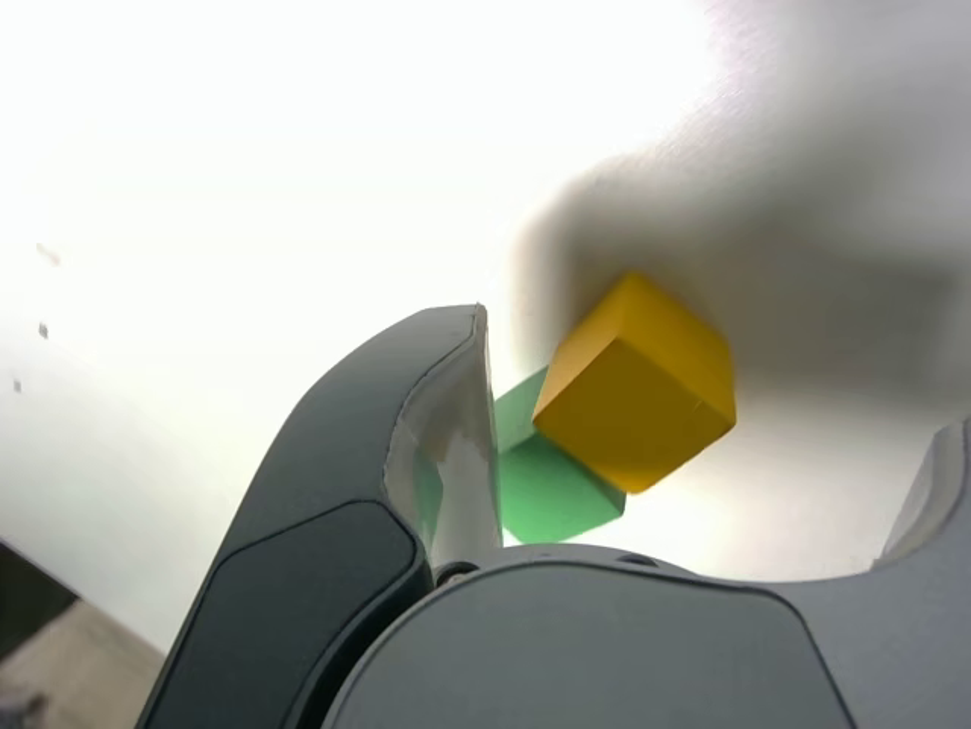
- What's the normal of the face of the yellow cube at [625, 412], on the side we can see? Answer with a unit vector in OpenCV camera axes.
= [-0.27, 0.54, -0.80]
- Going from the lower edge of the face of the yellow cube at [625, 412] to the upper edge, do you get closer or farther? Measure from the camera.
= Closer.
